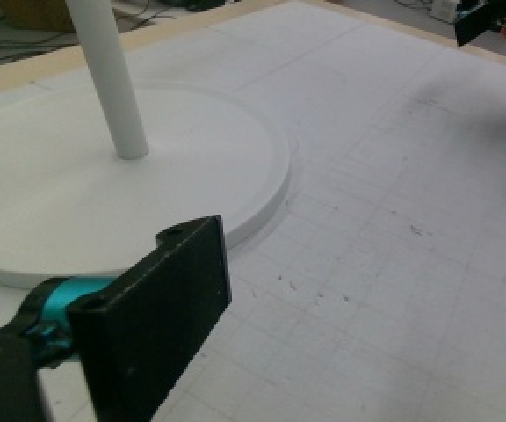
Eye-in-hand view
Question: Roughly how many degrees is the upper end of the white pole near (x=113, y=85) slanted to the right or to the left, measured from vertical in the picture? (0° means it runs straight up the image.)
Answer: Left by 17 deg.

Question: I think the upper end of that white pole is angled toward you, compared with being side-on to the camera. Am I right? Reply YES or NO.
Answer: YES

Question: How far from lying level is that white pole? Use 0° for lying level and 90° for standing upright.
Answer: 87 deg.

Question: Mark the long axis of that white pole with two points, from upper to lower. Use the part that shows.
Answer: (x=87, y=0) and (x=134, y=158)

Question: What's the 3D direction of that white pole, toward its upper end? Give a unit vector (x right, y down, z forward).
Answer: (-0.05, -0.76, -0.65)

